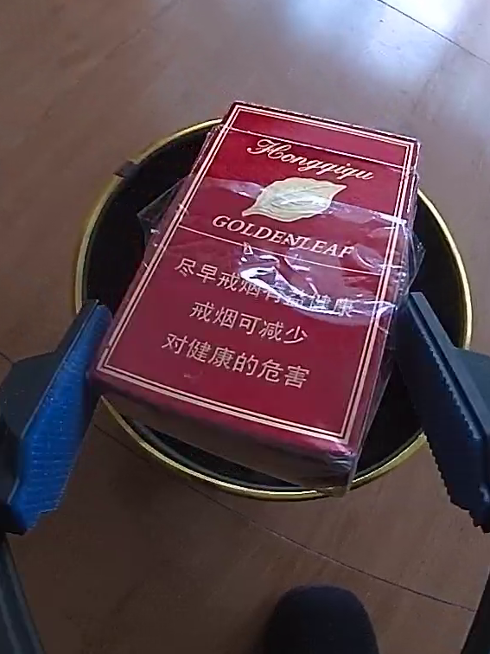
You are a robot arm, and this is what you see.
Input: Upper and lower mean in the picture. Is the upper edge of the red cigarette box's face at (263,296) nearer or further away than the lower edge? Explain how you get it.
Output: Normal (right, down, forward): [-0.02, -0.46, -0.89]
Result: further away
